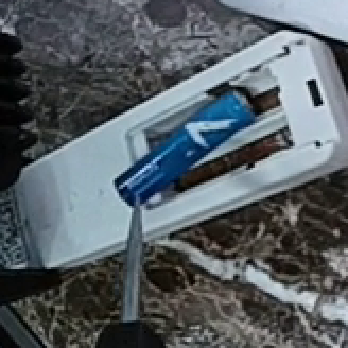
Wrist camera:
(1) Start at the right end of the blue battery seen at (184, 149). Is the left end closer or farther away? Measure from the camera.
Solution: farther away
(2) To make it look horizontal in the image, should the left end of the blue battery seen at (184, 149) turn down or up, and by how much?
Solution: turn it 39° up
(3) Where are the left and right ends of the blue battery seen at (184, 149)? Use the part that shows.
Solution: (122, 199) and (245, 98)
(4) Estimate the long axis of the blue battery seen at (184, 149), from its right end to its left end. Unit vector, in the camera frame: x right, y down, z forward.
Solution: (-0.72, 0.57, 0.39)
